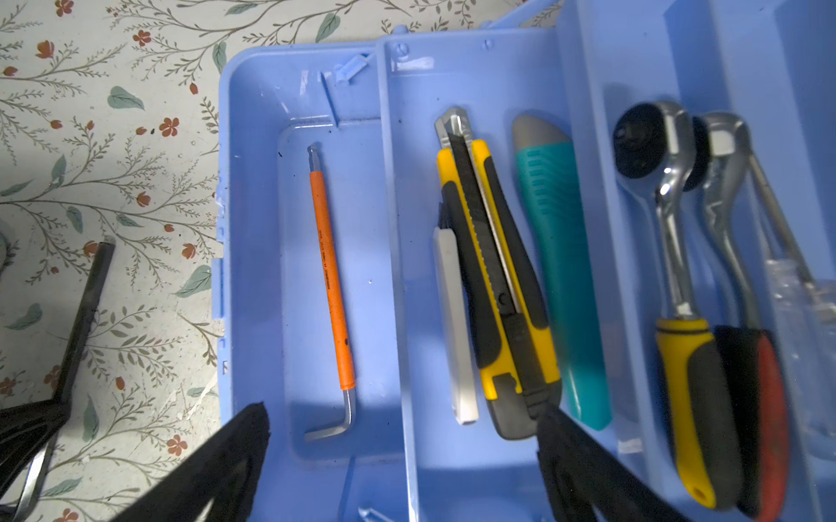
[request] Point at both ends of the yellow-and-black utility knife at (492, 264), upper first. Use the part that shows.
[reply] (450, 108) and (539, 437)
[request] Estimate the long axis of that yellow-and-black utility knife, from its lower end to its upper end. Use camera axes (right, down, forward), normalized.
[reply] (-0.24, -0.96, 0.13)
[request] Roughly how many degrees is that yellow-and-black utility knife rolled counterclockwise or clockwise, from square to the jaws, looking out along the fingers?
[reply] 16° counterclockwise
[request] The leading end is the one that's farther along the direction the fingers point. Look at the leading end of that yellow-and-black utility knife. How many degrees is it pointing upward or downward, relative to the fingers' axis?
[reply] 54° upward
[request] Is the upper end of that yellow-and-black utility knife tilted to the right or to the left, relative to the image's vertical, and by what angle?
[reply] 15° to the left
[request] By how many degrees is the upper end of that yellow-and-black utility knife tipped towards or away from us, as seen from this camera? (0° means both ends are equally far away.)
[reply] 4° away from us
